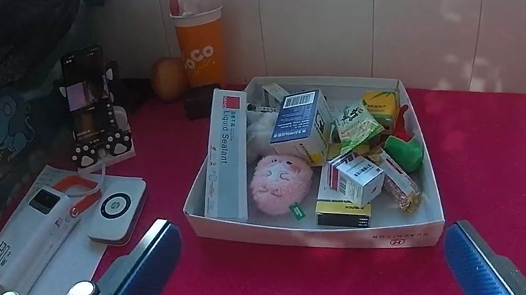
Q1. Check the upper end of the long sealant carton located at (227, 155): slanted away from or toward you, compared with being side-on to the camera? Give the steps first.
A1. Ends: upper (231, 89); lower (226, 221)
Axis, lower to upper (right, down, forward): [-0.02, -0.83, 0.56]
Result: away

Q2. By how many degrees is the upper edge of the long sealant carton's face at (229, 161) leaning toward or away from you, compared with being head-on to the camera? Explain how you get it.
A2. Normal (right, down, forward): [0.15, -0.56, -0.82]
Result: 31° away

